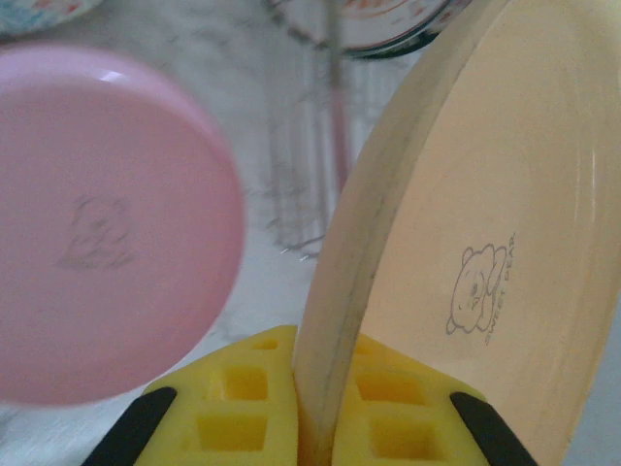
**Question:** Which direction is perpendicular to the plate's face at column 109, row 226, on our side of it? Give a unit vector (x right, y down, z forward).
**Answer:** (0.79, 0.05, -0.61)

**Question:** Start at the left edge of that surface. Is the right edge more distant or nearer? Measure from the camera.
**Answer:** more distant

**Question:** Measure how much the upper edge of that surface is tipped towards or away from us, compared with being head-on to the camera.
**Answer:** 3 deg towards

